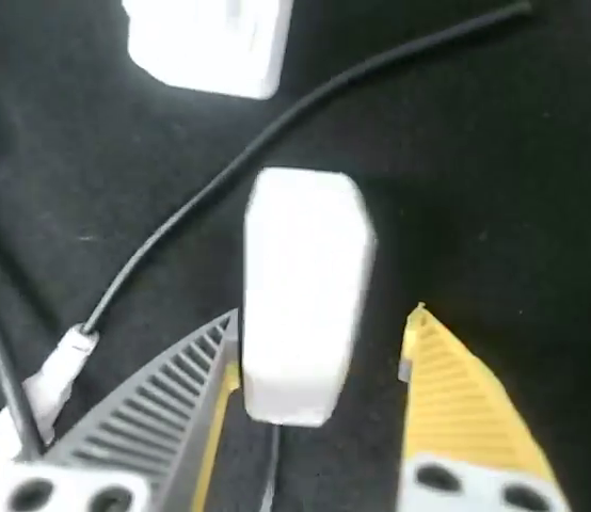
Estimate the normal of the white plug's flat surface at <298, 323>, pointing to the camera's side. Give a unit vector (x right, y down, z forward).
(-0.05, 0.56, -0.83)

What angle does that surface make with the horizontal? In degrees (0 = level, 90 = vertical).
25°

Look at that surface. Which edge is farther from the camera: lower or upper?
lower

